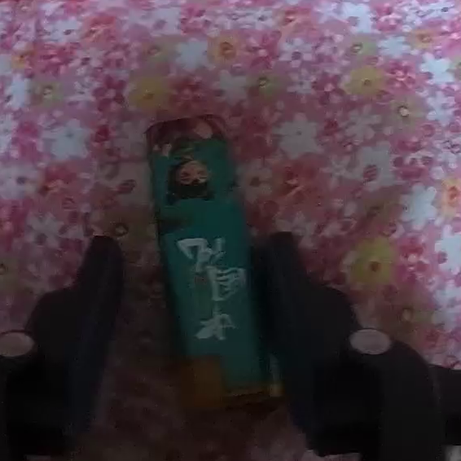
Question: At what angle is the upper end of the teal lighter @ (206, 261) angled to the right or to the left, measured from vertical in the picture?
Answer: 8 degrees left

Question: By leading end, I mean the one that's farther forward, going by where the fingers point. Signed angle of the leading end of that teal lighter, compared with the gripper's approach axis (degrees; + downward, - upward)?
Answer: -40

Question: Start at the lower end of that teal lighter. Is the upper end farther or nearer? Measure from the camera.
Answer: Farther

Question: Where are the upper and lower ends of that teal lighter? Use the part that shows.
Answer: (187, 118) and (225, 403)

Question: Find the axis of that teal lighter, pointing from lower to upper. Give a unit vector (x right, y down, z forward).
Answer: [-0.15, -0.91, 0.38]

